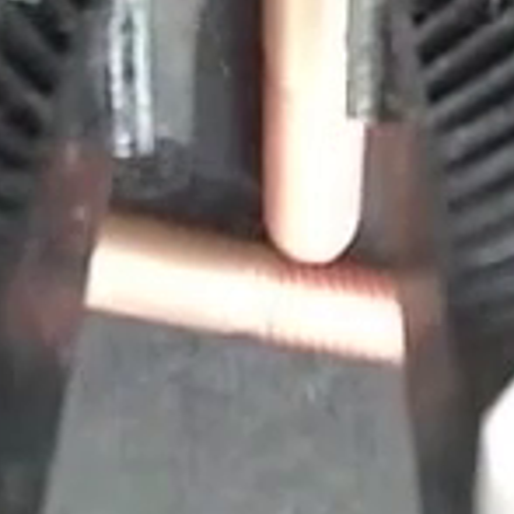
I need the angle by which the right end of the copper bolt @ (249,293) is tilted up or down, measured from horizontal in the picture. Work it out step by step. Ends: right (406,326); left (93,261)
Result: 12° down.
